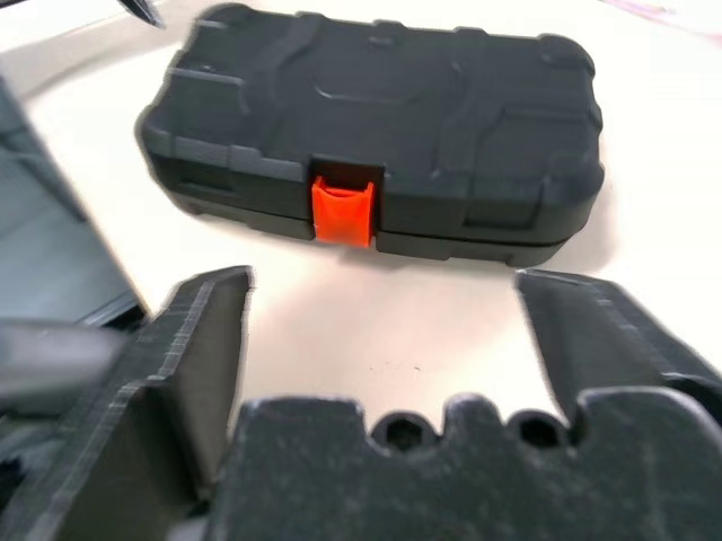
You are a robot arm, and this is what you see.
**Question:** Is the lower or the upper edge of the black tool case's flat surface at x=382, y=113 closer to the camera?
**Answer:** the lower edge

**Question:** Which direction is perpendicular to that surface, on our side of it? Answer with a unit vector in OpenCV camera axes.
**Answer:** x=0.00, y=-0.52, z=-0.85

